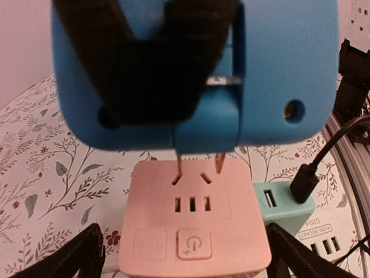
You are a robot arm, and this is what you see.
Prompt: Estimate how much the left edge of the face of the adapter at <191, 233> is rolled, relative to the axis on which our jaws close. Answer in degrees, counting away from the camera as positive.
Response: 2

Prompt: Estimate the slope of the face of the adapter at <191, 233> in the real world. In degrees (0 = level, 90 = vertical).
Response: 1 deg

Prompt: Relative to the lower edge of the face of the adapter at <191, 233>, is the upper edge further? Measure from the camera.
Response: yes

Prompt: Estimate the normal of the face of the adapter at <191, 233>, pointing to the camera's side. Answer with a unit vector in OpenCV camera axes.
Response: x=-0.03, y=-0.76, z=-0.65

